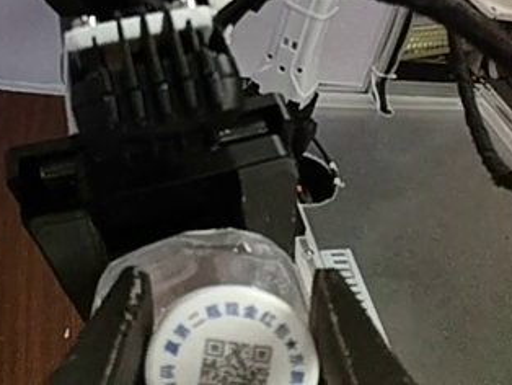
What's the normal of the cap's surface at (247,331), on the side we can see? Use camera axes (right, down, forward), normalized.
[0.24, -0.08, -0.97]
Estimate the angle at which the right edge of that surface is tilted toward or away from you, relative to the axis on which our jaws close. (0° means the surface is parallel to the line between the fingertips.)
11 deg away
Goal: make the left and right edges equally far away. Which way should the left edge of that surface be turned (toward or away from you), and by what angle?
turn it 13 deg away from me
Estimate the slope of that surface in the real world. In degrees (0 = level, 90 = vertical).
39 deg
